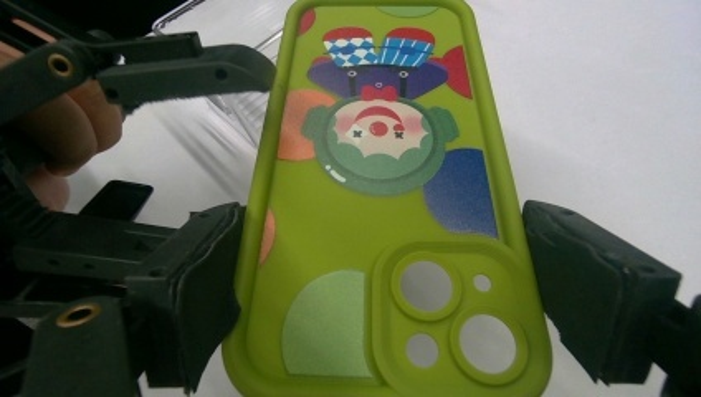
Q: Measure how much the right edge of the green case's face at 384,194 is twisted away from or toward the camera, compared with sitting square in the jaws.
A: Toward the camera by 3 degrees
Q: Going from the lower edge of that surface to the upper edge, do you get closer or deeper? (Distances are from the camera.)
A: Deeper
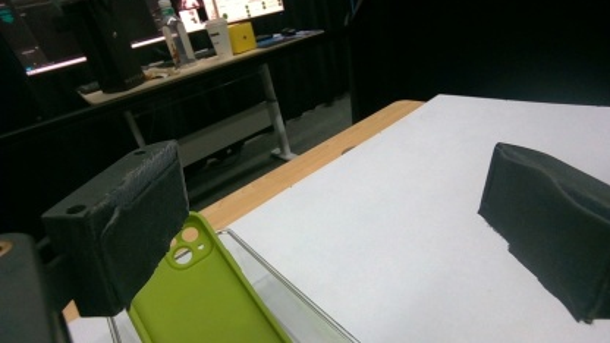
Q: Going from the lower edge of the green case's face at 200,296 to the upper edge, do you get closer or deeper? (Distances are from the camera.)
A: Deeper
